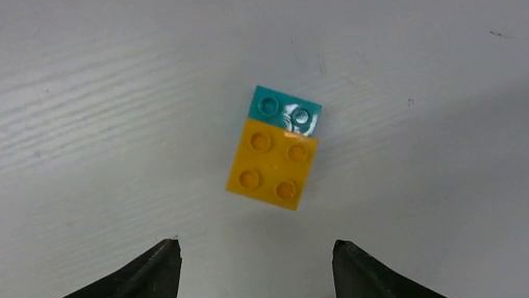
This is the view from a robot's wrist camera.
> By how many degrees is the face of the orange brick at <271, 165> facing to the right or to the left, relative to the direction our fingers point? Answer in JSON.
{"direction": "right", "degrees": 4}
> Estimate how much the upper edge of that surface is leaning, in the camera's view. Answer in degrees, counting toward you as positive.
7
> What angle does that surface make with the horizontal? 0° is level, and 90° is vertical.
2°.
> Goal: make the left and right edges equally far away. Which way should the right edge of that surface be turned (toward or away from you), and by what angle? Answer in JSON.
{"turn": "toward", "degrees": 4}
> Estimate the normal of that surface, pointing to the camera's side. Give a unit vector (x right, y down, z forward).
x=0.06, y=0.09, z=-0.99
